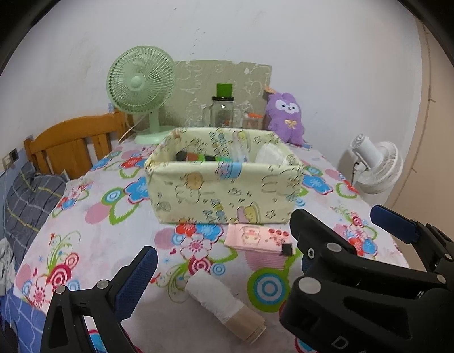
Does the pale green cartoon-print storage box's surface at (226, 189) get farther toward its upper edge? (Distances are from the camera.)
Nope

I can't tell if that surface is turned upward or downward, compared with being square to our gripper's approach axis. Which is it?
Downward

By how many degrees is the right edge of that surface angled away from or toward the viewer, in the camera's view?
5° away from the viewer

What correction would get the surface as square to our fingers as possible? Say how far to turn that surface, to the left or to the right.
Turn it 5° to the left

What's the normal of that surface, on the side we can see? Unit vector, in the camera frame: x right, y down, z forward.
[0.07, 0.53, -0.85]

